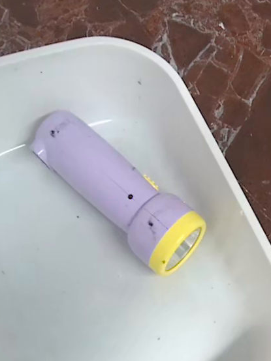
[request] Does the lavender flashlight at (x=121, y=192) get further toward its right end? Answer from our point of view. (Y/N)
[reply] N
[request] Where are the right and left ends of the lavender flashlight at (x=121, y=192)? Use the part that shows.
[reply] (x=190, y=255) and (x=43, y=120)
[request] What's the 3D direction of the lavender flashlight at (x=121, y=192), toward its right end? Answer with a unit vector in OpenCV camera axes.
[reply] x=0.68, y=0.59, z=-0.43
